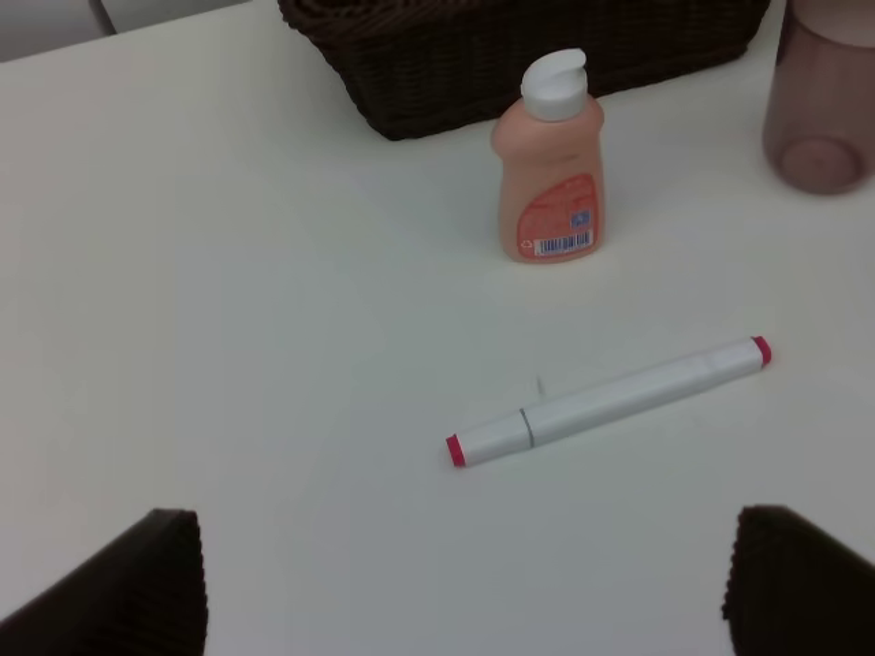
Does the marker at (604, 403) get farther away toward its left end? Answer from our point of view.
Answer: no
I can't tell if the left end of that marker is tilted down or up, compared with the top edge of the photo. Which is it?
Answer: down
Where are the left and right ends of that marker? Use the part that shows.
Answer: (450, 454) and (770, 348)
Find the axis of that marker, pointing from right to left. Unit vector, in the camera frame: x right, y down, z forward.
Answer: x=-0.95, y=0.30, z=-0.09
